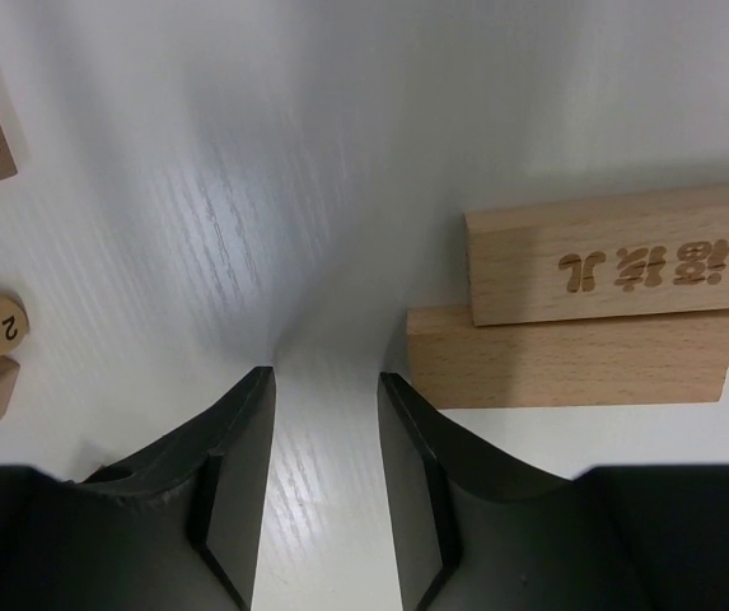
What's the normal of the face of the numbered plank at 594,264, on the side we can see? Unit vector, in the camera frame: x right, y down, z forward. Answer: x=-0.11, y=0.42, z=-0.90
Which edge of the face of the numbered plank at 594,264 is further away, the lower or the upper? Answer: Lower.
